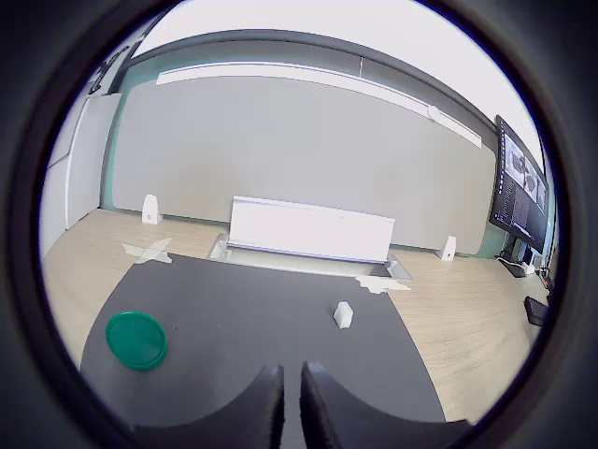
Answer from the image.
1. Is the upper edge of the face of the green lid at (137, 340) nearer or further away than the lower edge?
Further away.
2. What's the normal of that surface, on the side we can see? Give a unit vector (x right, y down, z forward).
[0.17, -0.93, -0.34]
